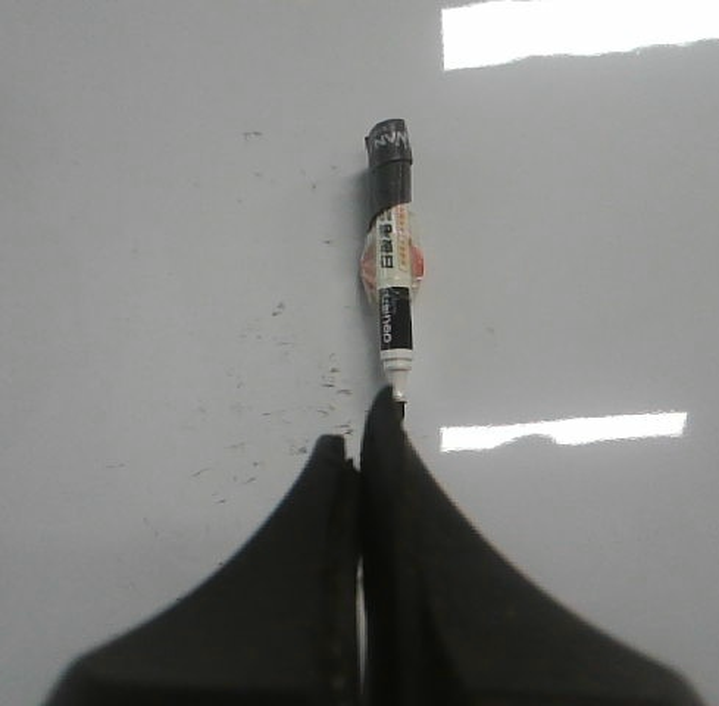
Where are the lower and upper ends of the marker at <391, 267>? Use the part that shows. <396, 409> and <385, 119>
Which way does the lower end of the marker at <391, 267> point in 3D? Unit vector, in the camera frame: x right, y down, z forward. (0.03, 0.99, -0.15)
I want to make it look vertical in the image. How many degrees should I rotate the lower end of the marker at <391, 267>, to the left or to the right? Turn it to the left by 2 degrees
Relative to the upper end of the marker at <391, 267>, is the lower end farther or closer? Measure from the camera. Closer
